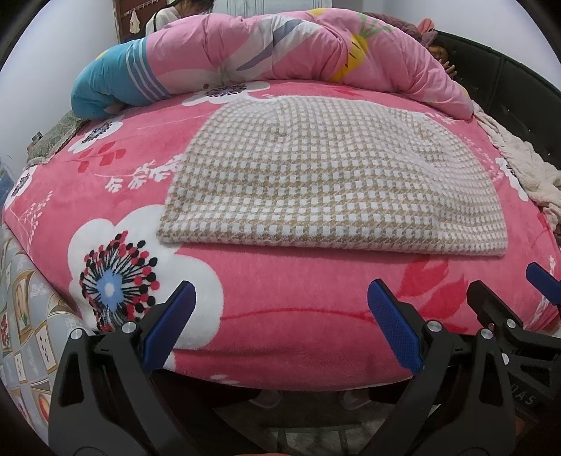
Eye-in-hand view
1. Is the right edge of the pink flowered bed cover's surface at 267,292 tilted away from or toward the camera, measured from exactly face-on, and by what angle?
toward the camera by 4°
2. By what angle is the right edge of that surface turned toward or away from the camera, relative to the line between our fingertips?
toward the camera by 1°
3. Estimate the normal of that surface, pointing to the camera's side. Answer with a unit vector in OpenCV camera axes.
[-0.01, -0.40, -0.92]
